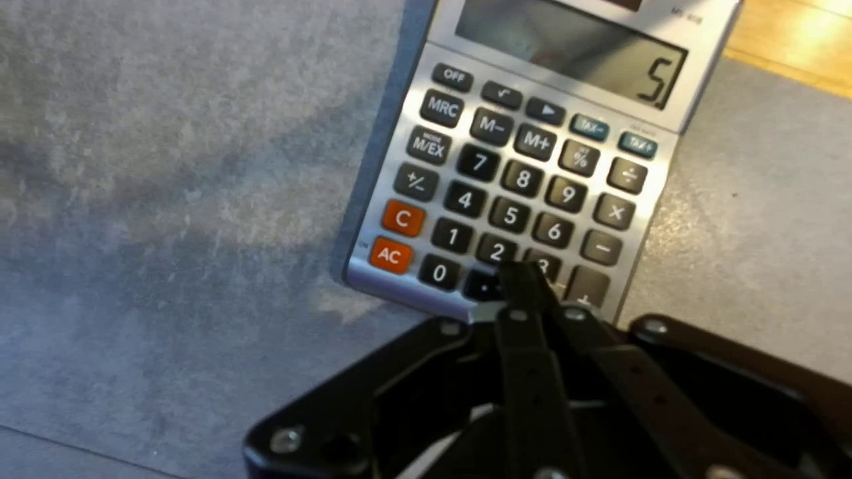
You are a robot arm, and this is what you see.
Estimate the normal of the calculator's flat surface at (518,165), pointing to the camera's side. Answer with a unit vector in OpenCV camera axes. (0.03, 0.01, -1.00)
